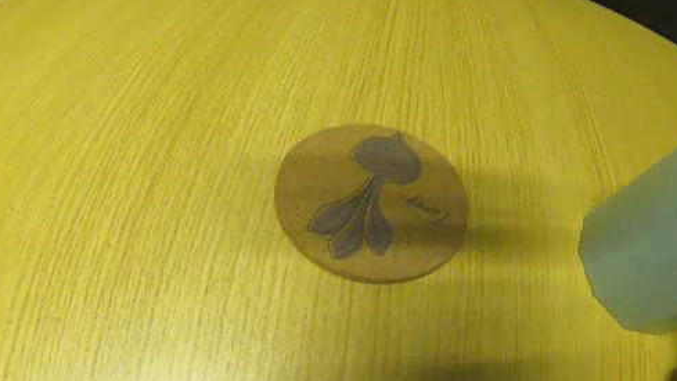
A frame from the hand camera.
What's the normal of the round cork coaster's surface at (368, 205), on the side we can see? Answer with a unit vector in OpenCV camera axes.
x=0.13, y=-0.57, z=-0.81
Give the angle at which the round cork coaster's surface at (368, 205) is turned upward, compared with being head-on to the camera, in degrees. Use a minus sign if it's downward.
33
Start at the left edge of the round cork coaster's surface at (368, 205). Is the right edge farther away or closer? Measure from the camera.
Farther away
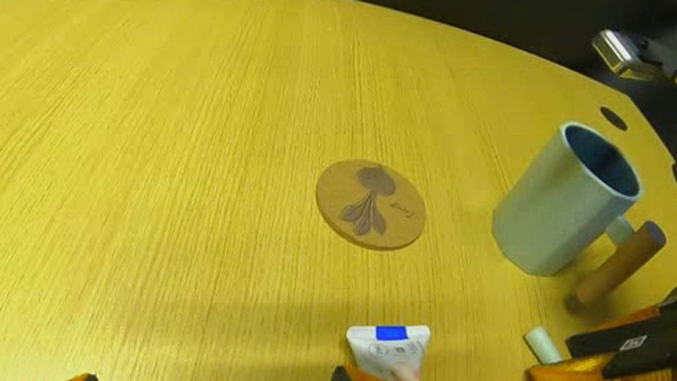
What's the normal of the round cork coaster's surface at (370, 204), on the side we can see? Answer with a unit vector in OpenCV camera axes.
x=0.29, y=-0.66, z=-0.70
